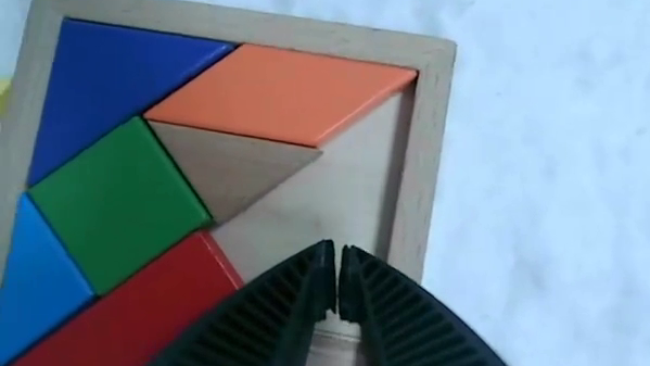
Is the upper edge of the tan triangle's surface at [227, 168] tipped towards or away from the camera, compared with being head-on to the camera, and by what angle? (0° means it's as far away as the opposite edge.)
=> 6° away.
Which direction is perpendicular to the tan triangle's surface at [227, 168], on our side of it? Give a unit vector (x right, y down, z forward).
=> x=0.00, y=-0.07, z=-1.00
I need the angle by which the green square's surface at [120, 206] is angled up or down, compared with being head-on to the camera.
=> 5° up.
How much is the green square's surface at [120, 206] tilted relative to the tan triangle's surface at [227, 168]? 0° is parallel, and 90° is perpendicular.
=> 4°.
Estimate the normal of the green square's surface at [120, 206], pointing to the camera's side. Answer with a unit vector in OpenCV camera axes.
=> x=-0.02, y=-0.13, z=-0.99
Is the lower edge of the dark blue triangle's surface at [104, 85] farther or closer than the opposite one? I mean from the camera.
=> Closer.
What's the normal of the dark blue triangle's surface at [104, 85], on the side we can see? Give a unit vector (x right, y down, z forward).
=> x=-0.01, y=-0.13, z=-0.99
